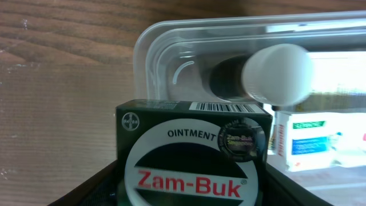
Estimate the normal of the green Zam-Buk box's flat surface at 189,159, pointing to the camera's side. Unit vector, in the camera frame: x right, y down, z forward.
(-0.10, 0.14, -0.99)
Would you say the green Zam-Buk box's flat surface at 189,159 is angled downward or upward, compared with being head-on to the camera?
Down
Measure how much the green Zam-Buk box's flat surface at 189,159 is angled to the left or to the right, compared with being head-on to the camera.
5° left
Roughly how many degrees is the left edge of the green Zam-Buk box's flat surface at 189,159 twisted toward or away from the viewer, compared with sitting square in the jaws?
6° away
